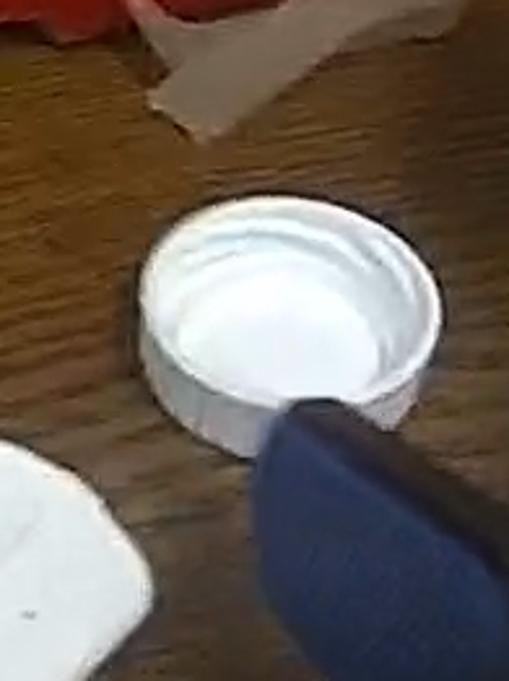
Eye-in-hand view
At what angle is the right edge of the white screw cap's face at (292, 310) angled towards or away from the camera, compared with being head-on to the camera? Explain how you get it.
Normal (right, down, forward): x=0.12, y=-0.67, z=-0.73
Result: away by 11°
